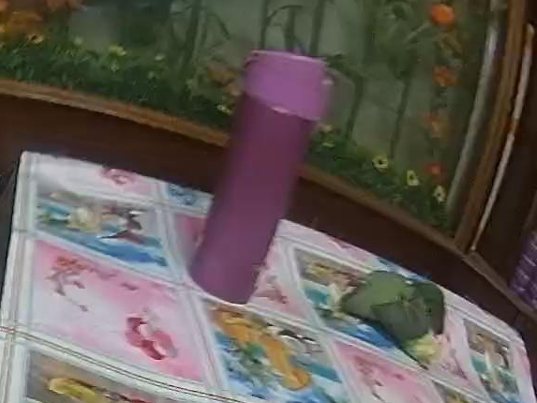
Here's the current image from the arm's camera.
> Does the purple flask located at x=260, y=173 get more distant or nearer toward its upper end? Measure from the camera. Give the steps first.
Ends: upper x=294, y=47; lower x=214, y=297
Axis, lower to upper (right, down, forward): x=0.39, y=-0.90, z=-0.22
Result: Nearer
